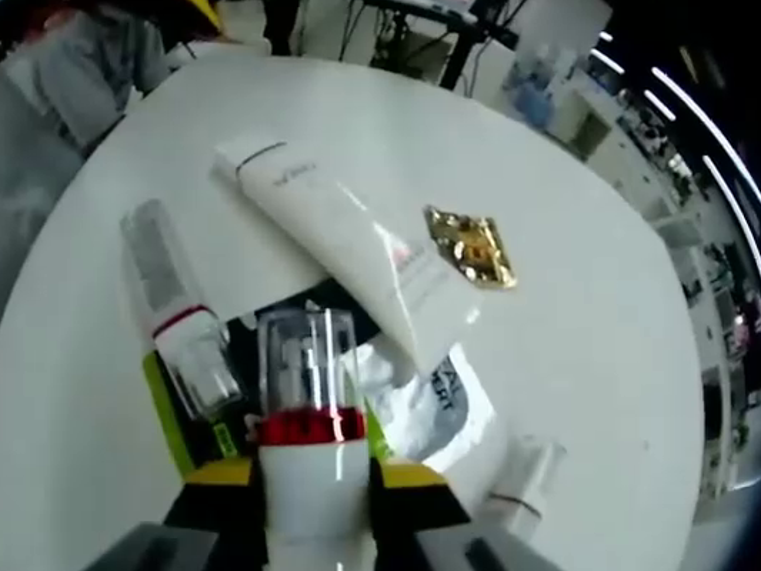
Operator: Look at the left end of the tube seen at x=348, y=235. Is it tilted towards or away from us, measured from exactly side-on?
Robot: away from us
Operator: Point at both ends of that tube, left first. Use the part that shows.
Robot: x=227, y=137 and x=459, y=346
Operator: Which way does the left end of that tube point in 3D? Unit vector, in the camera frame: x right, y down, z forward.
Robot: [-0.71, -0.70, 0.10]
